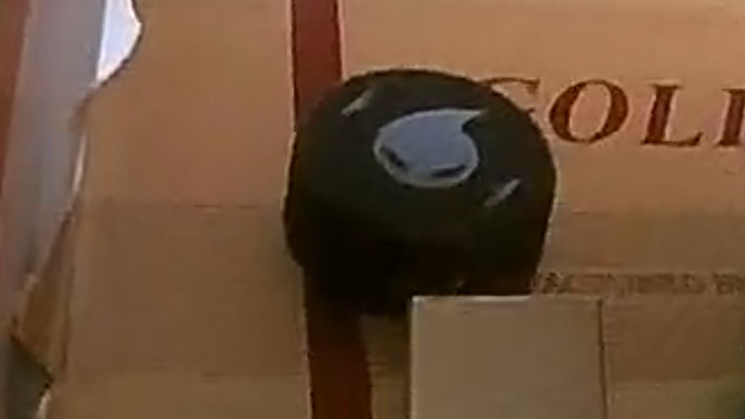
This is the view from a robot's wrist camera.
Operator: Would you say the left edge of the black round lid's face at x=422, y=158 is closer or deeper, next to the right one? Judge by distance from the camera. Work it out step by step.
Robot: Normal (right, down, forward): x=0.11, y=-0.65, z=-0.75
Result: closer
